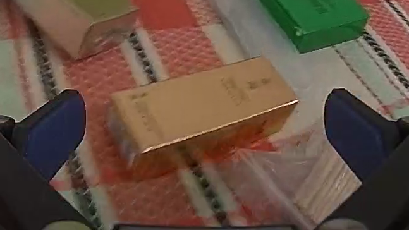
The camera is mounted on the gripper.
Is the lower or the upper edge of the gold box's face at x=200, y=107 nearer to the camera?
the lower edge
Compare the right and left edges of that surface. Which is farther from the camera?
the right edge
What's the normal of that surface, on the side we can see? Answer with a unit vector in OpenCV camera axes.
[0.28, -0.57, -0.77]
